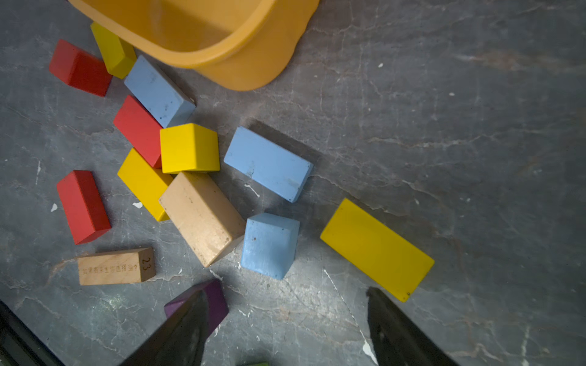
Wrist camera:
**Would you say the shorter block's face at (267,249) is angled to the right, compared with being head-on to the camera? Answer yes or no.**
no

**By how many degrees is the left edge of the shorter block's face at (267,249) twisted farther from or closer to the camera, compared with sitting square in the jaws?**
farther from the camera by 14°

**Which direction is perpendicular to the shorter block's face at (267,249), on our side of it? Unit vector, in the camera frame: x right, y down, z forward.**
[-0.22, 0.01, -0.98]

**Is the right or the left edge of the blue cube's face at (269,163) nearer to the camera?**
the right edge

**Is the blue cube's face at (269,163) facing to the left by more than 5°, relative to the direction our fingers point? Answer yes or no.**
yes

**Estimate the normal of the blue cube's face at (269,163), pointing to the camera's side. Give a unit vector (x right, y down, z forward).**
[-0.23, 0.02, -0.97]

